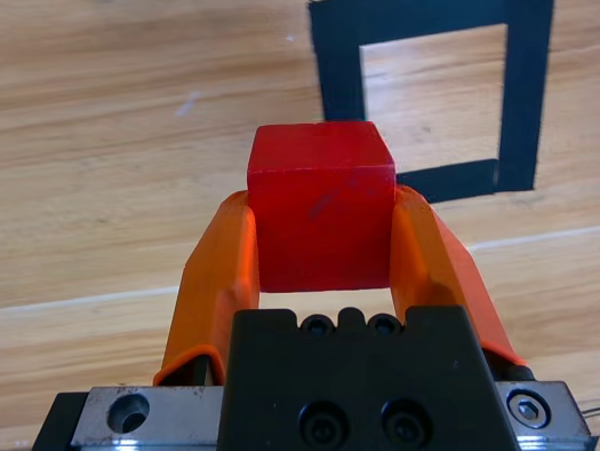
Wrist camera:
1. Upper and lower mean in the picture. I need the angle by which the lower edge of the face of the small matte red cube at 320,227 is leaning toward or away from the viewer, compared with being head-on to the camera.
away by 29 degrees
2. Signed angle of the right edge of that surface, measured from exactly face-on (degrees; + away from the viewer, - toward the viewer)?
3
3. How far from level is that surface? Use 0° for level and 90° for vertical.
3 degrees
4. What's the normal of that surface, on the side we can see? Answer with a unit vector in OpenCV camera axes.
x=0.01, y=0.48, z=-0.87
